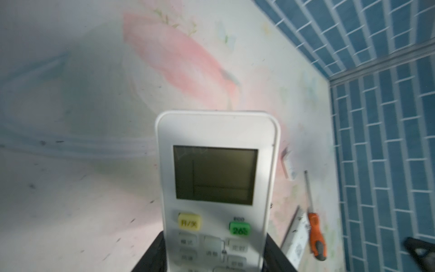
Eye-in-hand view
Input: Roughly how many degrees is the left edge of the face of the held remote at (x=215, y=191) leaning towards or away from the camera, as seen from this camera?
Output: away from the camera by 4 degrees
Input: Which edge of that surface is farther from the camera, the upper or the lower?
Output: the lower edge
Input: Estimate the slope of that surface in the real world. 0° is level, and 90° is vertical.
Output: 48 degrees
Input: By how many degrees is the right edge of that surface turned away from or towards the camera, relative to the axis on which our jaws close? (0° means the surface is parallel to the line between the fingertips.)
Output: towards the camera by 5 degrees
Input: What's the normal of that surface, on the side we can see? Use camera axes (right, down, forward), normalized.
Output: x=-0.04, y=0.19, z=-0.98
